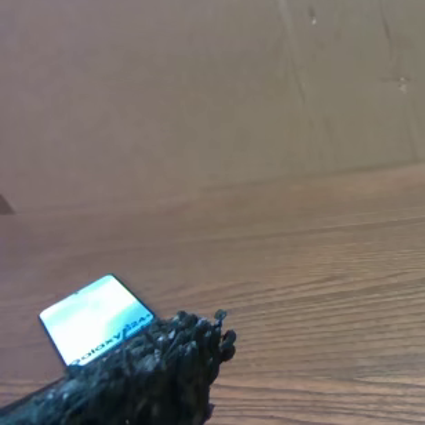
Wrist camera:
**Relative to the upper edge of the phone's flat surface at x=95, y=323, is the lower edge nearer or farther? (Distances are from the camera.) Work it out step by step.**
Normal (right, down, forward): x=-0.41, y=-0.84, z=-0.36
Result: nearer

